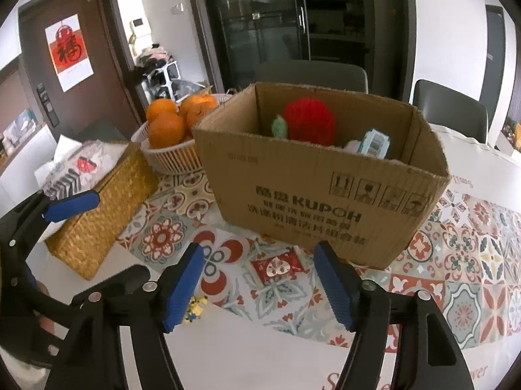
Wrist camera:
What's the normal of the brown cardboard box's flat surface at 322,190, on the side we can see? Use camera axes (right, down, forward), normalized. (-0.44, 0.69, -0.58)
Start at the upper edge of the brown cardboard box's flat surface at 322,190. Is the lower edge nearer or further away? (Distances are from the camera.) further away
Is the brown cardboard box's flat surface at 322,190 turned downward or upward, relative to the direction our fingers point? down
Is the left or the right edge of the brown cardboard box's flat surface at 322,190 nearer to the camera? right
